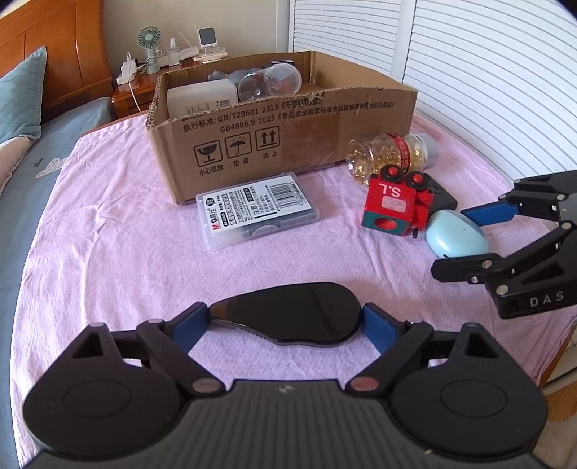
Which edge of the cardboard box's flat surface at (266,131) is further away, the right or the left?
The right edge

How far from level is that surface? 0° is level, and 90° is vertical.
89°

